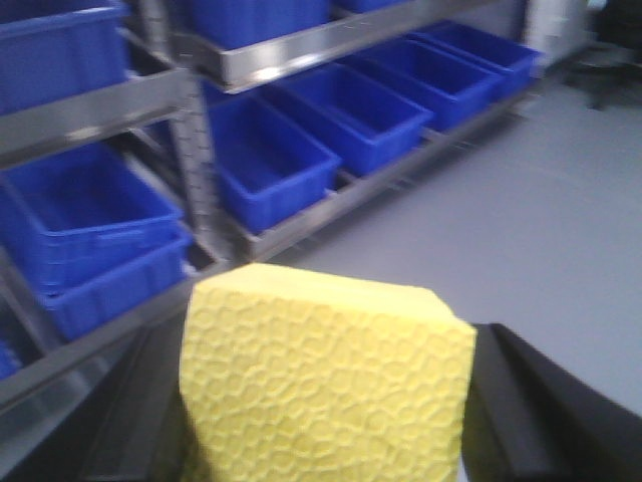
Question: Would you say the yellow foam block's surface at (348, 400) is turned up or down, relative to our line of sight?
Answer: Down.

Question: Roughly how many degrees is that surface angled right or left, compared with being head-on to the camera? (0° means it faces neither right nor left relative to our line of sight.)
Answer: Right by 3°.

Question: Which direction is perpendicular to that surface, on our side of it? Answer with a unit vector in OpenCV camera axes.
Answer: (-0.01, 0.09, -1.00)

